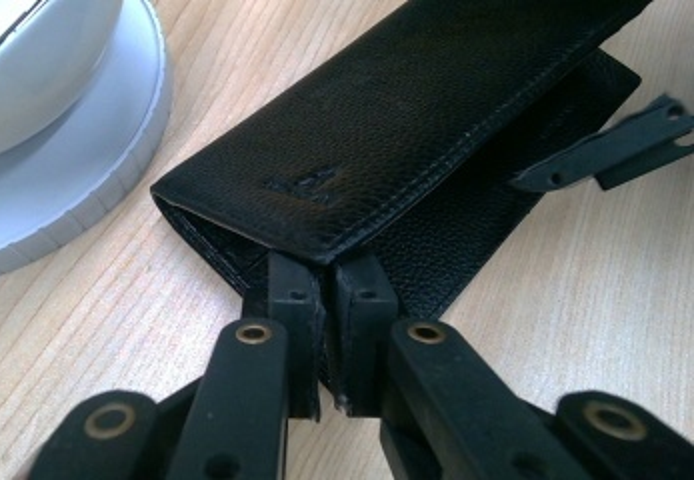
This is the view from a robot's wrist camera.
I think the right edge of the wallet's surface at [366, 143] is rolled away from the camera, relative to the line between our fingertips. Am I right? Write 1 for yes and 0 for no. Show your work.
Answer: Normal (right, down, forward): (-0.18, -0.63, -0.76)
Line between the fingertips: (0.98, 0.00, 0.17)
Result: 0
